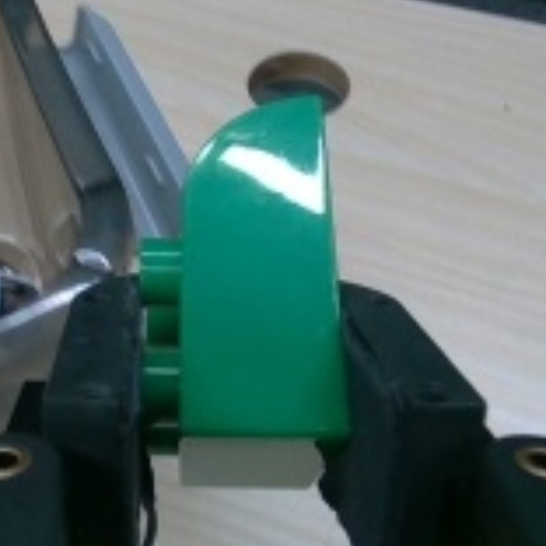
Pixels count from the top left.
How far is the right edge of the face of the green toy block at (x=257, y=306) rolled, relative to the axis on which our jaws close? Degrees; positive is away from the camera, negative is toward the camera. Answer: -3
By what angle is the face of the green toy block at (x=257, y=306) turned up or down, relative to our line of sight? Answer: 18 degrees up
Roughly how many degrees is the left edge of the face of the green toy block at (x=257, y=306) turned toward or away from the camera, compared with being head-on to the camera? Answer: 4 degrees toward
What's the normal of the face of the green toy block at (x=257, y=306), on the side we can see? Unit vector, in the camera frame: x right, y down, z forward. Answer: x=0.08, y=-0.35, z=-0.93
